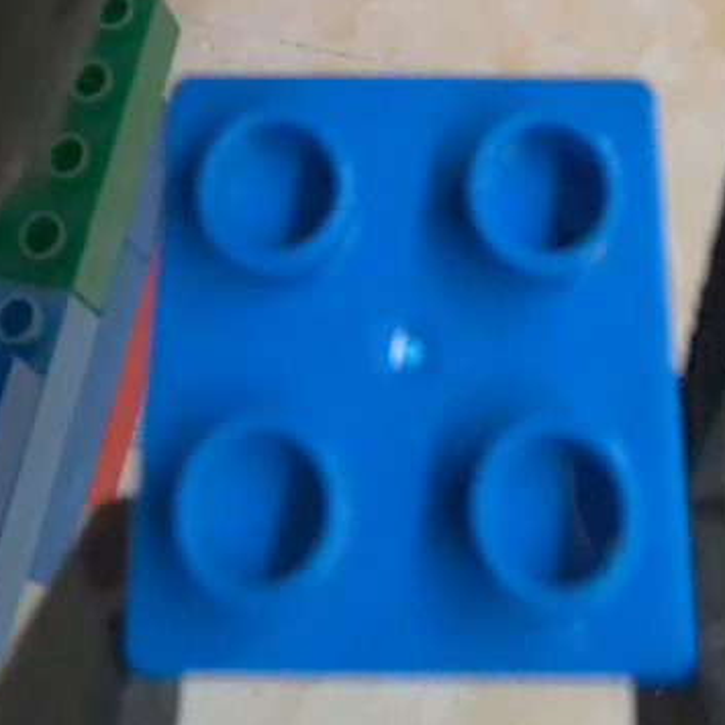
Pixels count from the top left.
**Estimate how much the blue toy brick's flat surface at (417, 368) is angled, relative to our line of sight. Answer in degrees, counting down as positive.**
-3

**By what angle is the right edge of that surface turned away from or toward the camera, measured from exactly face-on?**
0 deg.

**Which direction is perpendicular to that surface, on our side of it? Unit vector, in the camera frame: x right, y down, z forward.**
x=-0.04, y=-0.05, z=-1.00

